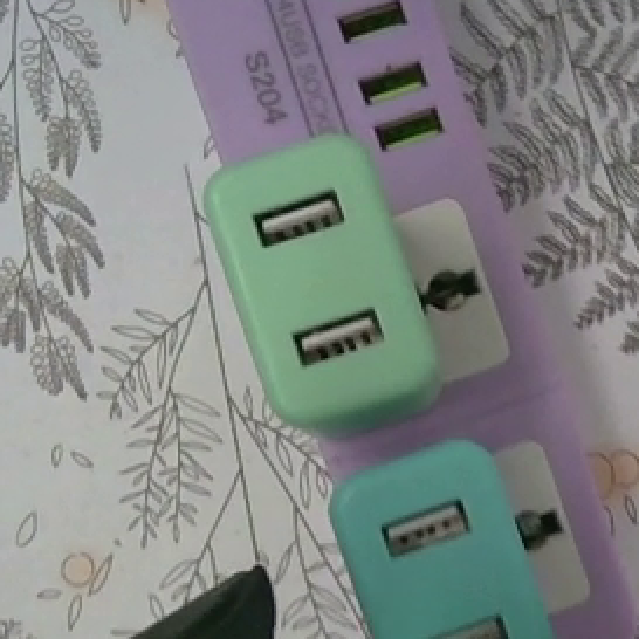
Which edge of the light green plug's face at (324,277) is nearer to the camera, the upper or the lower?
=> Lower
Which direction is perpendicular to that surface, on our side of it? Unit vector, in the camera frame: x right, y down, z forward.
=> [-0.13, -0.16, -0.98]
